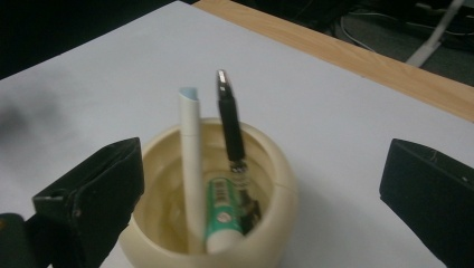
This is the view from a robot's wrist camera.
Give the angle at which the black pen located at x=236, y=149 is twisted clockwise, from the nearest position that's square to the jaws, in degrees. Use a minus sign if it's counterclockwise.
-11

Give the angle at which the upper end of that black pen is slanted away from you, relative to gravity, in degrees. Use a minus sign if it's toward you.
36

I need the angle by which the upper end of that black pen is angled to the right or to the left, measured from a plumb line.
7° left

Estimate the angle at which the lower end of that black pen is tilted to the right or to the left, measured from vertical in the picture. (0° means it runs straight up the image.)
11° right

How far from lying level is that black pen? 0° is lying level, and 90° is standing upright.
53°

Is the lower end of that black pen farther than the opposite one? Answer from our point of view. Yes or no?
Yes

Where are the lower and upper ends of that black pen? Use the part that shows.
x=252, y=232 and x=220, y=69

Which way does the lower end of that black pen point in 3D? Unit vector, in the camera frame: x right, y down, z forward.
(0.18, 0.95, 0.26)

